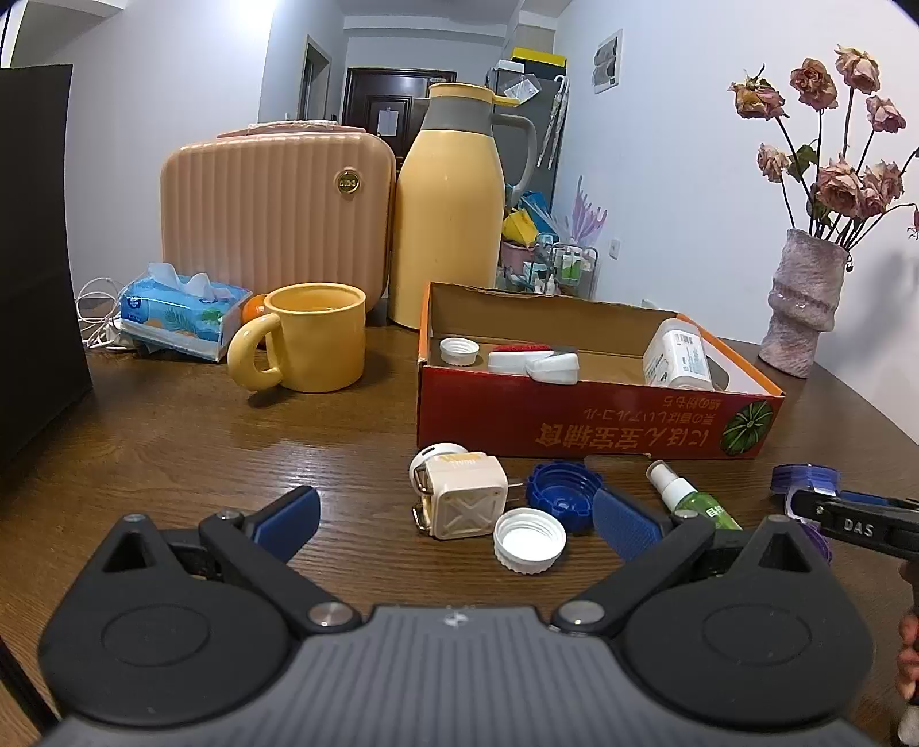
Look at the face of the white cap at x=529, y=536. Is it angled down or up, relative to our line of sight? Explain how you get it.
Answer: Normal (right, down, forward): (0.08, -0.85, -0.52)
Result: Up
